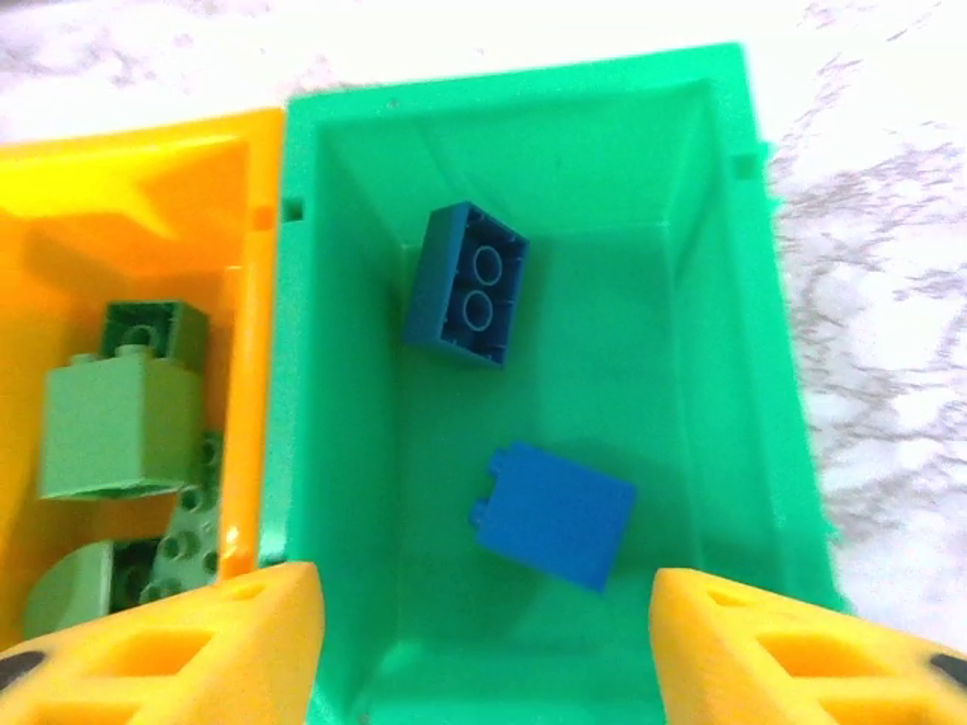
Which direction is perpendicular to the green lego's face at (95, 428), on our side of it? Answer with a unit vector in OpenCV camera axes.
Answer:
[-0.13, -0.24, -0.96]
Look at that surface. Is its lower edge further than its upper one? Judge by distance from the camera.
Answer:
nope
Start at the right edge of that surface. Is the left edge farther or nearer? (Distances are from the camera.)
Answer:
farther
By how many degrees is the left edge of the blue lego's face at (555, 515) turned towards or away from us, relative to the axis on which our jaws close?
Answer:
away by 7°
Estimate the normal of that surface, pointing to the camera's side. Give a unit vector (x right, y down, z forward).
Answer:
[-0.14, -0.22, -0.97]
